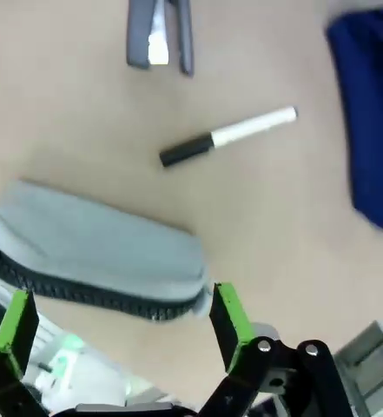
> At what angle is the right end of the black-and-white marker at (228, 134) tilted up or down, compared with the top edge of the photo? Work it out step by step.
Ends: right (296, 111); left (160, 159)
Result: 19° up
